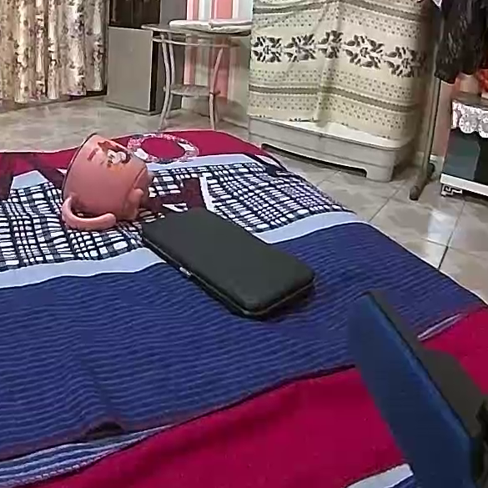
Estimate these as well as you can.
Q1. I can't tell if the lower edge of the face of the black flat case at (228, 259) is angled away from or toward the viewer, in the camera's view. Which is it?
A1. toward

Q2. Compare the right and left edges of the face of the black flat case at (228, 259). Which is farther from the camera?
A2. right

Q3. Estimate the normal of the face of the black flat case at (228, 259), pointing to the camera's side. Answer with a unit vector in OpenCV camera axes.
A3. x=0.10, y=-0.85, z=-0.52

